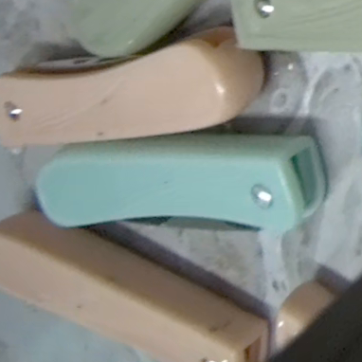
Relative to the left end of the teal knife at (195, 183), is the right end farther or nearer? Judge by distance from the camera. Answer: nearer
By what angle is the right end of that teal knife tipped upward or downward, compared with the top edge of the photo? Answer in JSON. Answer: {"direction": "down", "degrees": 1}
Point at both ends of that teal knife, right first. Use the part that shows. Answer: (326, 185) and (35, 180)
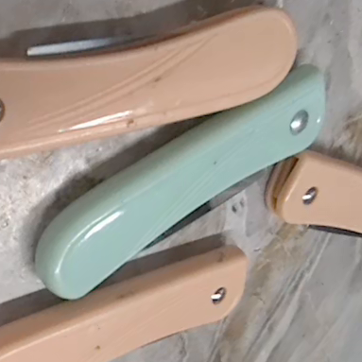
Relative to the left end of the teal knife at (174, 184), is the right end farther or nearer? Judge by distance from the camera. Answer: farther
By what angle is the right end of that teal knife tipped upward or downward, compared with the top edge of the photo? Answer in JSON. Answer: {"direction": "up", "degrees": 32}
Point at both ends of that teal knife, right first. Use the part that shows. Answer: (330, 86) and (37, 271)
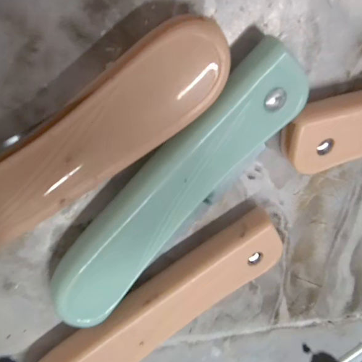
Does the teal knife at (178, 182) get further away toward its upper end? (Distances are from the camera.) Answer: no
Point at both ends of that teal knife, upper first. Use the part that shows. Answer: (296, 58) and (56, 312)
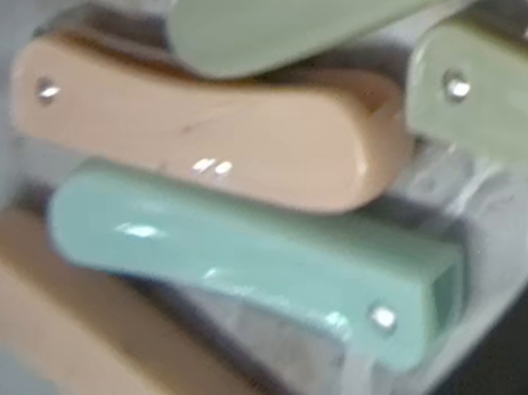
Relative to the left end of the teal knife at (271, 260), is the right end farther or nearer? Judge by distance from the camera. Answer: nearer
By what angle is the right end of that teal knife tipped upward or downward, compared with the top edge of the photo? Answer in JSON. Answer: {"direction": "down", "degrees": 16}
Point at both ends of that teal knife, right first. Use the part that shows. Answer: (459, 314) and (50, 197)
